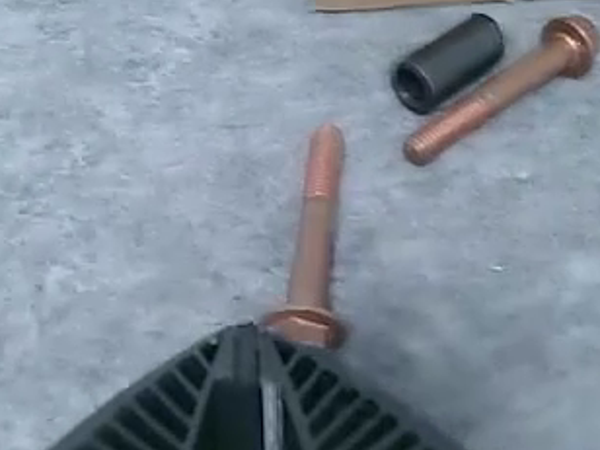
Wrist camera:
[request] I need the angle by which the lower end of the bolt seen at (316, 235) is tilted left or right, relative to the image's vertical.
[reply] left by 7°
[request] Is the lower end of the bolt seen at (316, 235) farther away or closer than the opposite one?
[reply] closer
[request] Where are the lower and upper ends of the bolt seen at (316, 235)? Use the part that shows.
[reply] (302, 345) and (330, 126)
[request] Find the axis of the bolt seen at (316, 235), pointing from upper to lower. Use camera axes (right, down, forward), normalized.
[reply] x=-0.11, y=0.75, z=-0.65
